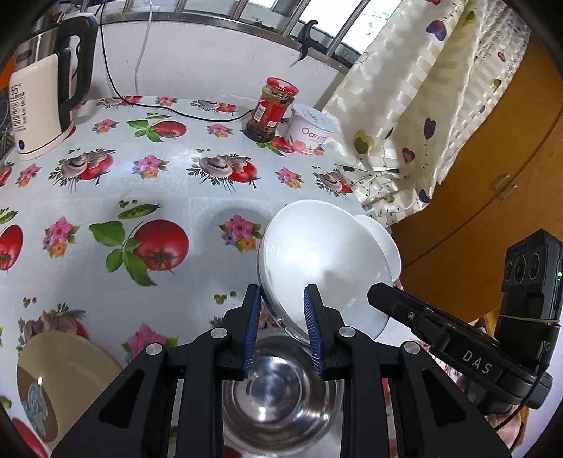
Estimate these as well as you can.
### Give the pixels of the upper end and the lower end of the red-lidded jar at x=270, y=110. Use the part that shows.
x=286, y=81 and x=255, y=141

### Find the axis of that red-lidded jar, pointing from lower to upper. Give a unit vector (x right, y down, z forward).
[0.44, -0.54, -0.72]

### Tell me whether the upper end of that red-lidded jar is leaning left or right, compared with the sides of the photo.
Right.

